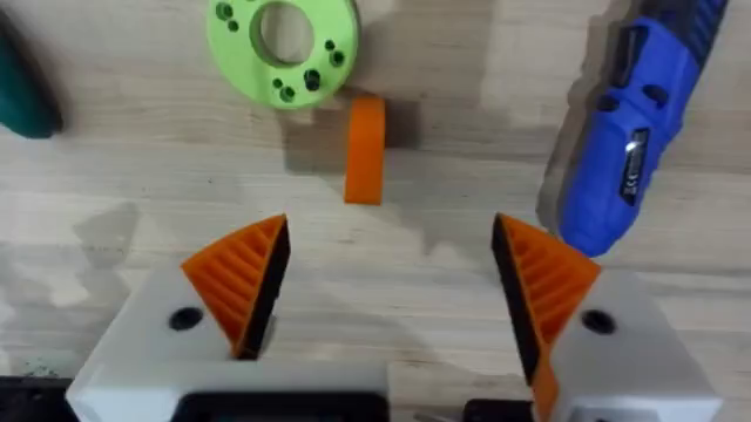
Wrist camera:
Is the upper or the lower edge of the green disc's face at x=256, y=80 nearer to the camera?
upper
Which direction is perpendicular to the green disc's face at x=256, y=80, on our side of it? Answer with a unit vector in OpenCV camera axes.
x=0.00, y=0.44, z=-0.90
